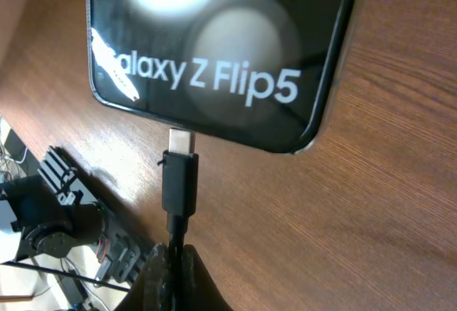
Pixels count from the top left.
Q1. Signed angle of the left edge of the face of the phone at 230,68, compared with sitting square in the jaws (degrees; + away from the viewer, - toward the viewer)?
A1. 29

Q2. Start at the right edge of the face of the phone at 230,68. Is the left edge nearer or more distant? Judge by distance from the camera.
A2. more distant

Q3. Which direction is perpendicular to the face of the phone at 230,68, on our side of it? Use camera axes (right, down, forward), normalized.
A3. x=-0.34, y=0.21, z=-0.92

